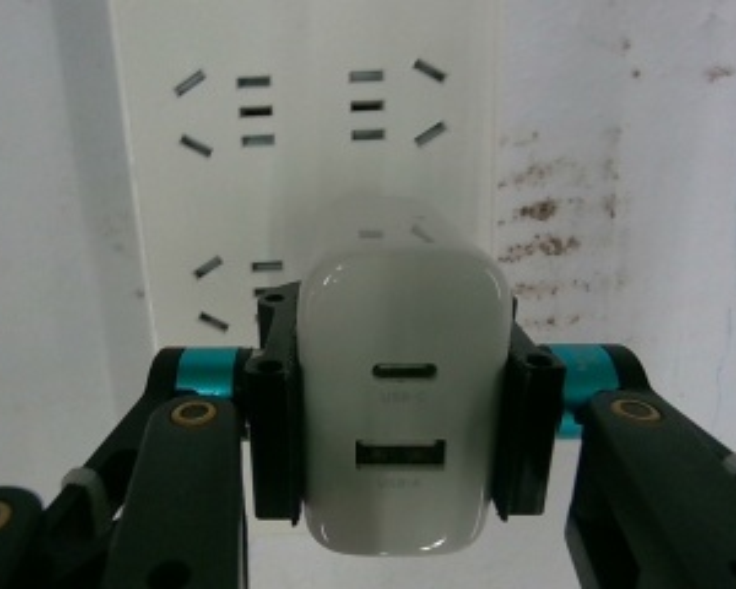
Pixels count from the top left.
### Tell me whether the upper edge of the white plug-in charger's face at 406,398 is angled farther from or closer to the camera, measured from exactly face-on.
closer

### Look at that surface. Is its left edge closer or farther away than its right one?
closer

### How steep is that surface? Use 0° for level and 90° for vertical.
2°

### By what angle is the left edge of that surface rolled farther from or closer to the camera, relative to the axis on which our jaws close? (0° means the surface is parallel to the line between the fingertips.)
1° farther

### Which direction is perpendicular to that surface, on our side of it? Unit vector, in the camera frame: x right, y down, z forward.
x=0.07, y=0.25, z=-0.96

